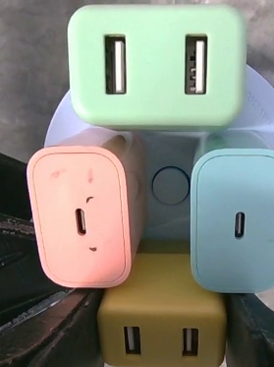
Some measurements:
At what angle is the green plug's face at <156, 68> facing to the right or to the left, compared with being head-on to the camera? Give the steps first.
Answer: Normal (right, down, forward): (-0.11, 0.19, -0.98)
Result: To the left by 3 deg.
